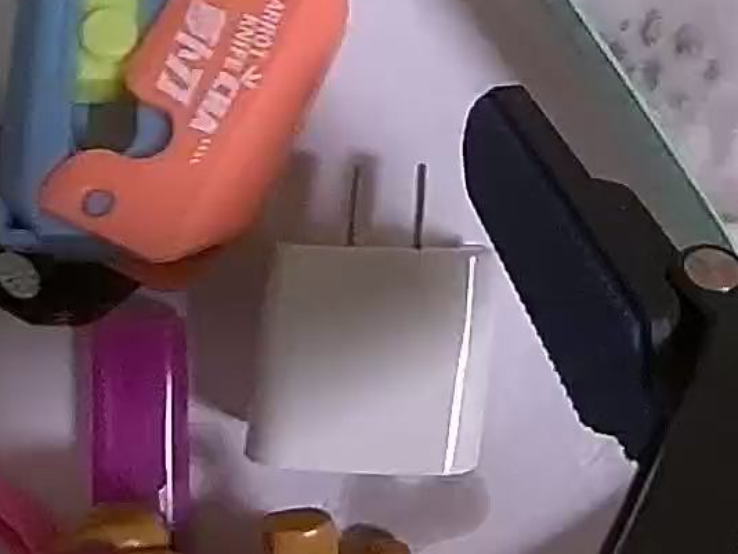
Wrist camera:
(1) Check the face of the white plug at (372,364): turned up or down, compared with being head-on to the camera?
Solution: Down
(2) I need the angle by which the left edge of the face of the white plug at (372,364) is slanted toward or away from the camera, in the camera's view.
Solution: 2° toward
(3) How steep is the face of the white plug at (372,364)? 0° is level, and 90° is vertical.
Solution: 1°
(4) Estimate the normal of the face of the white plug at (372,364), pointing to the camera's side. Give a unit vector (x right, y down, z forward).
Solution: x=0.04, y=0.07, z=-1.00
